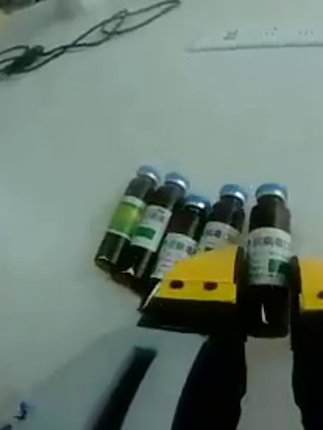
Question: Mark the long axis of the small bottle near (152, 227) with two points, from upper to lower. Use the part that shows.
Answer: (178, 173) and (127, 282)

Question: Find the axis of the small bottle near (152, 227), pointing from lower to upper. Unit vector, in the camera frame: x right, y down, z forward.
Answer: (0.39, -0.81, 0.44)

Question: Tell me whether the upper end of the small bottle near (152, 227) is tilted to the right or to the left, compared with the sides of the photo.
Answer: Right

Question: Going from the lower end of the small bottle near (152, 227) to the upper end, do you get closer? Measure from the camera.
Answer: No

